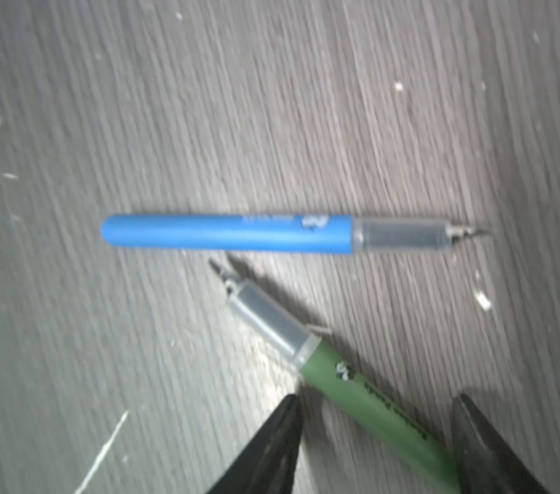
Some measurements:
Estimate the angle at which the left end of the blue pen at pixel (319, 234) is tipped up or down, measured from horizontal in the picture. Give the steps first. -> Ends: left (100, 231); right (484, 236)
Result: Up by 1°
